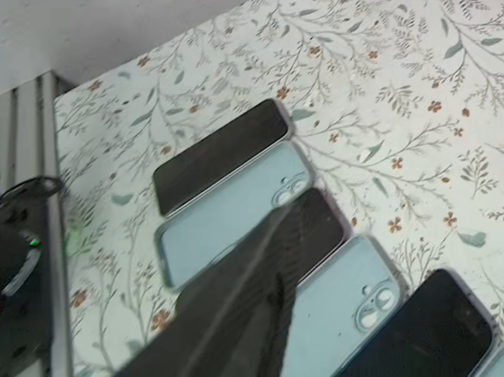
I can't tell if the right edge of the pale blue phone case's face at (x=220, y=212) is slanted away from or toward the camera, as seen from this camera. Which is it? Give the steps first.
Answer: Normal (right, down, forward): [-0.42, -0.51, -0.75]
Result: Toward the camera
